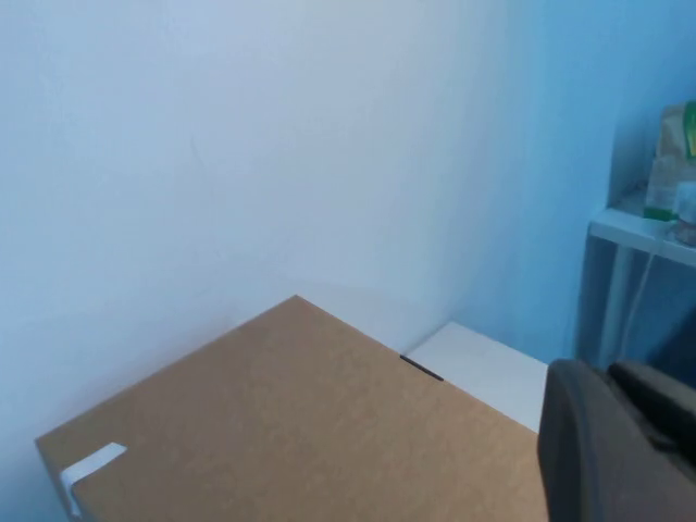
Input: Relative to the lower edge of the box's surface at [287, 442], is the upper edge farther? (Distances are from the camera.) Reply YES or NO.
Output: YES
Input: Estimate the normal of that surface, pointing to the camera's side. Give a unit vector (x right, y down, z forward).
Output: [-0.06, -0.85, -0.53]
